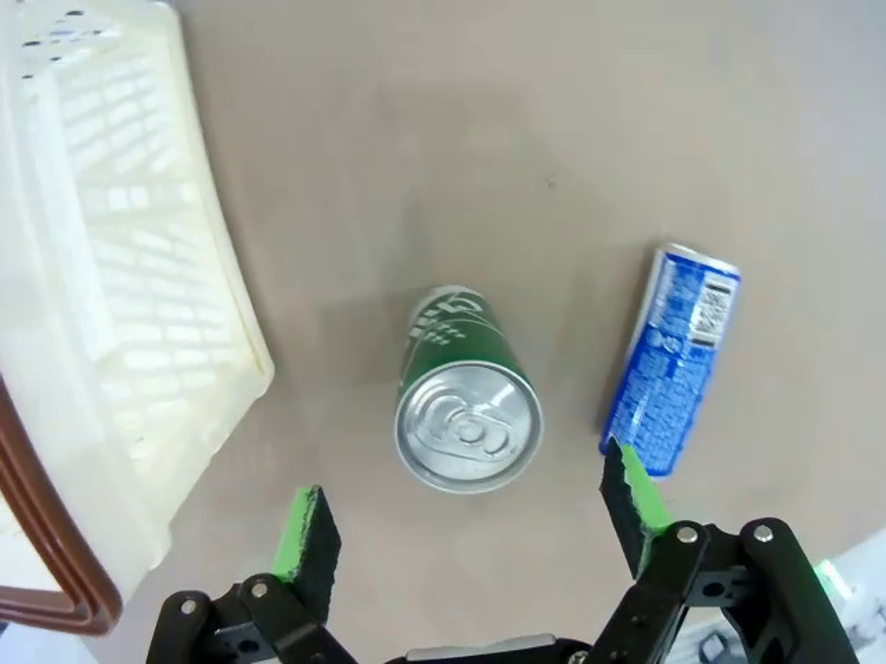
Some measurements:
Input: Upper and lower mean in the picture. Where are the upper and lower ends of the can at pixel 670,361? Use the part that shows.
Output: 700,250 and 633,469
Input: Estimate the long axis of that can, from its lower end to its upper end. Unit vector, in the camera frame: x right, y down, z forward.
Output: (0.18, -0.95, -0.27)
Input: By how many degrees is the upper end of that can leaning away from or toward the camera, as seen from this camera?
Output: 13° toward
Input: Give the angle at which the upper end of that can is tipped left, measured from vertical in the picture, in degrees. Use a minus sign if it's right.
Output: -17
